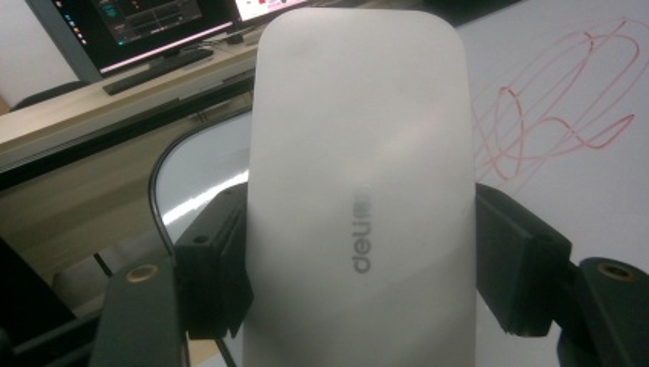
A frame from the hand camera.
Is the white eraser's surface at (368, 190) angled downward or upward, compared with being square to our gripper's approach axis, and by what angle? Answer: 24° upward
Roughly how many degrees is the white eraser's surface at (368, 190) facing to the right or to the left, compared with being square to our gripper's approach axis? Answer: 0°
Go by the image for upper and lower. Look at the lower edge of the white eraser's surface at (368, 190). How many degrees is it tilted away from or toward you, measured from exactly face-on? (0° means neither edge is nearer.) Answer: 6° toward me
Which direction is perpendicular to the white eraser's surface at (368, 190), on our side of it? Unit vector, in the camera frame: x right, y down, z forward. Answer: x=0.01, y=-0.12, z=-0.99
